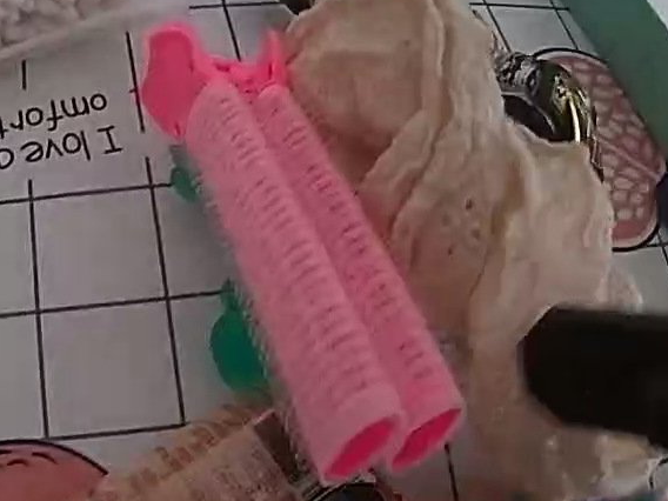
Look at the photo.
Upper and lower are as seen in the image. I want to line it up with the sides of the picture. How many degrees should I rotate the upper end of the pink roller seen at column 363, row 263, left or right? turn it right by 29 deg
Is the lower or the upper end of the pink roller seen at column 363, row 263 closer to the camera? the lower end
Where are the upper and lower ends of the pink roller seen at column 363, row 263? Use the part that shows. column 260, row 88 and column 454, row 444
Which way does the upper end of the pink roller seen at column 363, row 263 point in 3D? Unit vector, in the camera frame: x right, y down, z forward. (-0.40, -0.74, 0.54)
